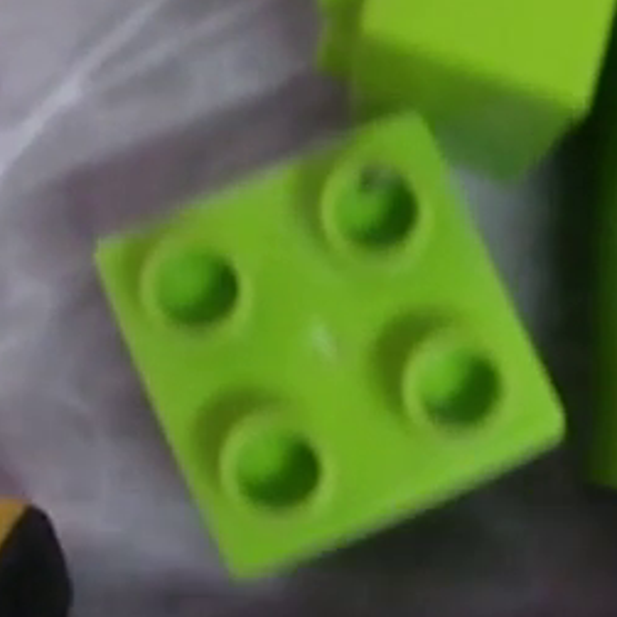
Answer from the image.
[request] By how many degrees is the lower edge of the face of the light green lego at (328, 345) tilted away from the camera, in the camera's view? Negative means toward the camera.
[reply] -2
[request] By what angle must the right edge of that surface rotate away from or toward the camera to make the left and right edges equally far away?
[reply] Turn it away from the camera by 2°
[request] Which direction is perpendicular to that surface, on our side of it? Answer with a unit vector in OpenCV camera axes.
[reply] [-0.05, -0.07, -1.00]
